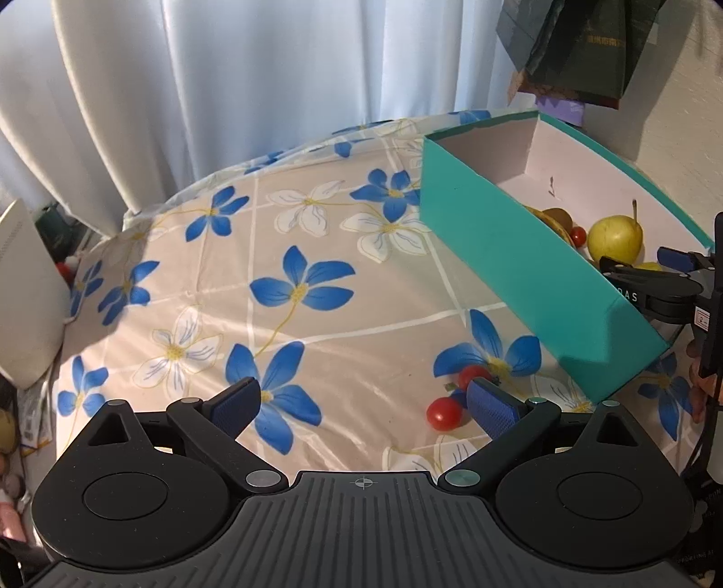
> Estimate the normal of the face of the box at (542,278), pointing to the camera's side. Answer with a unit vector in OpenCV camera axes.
x=-0.86, y=0.45, z=-0.24
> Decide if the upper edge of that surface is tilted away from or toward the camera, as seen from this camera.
Toward.
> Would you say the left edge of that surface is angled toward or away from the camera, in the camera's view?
Away.
